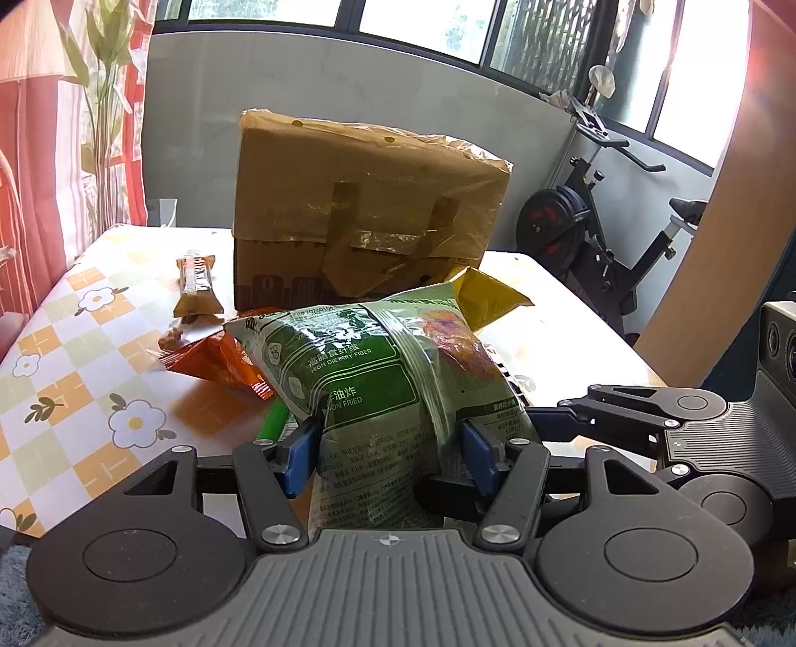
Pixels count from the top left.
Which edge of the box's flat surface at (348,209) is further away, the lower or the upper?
the lower edge

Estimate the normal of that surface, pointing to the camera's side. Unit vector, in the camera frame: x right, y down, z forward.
(0.24, 0.58, -0.78)

